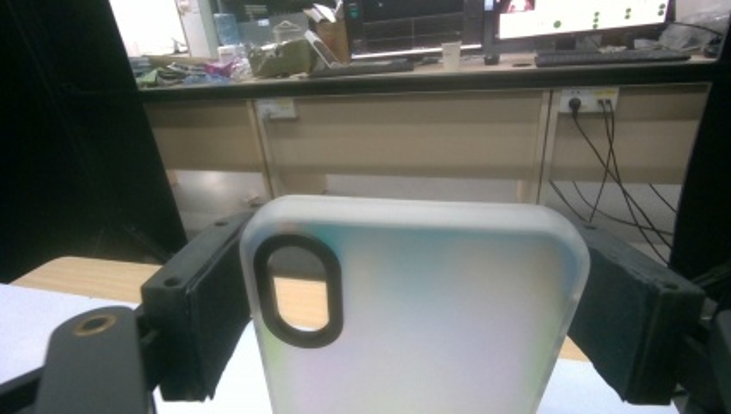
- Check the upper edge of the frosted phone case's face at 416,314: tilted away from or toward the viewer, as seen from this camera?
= Toward
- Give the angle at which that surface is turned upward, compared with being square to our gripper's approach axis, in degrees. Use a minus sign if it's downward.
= -6
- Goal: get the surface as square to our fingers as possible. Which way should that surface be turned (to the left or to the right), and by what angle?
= Turn it 4° right
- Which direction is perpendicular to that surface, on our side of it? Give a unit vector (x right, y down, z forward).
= [-0.07, 0.40, -0.91]
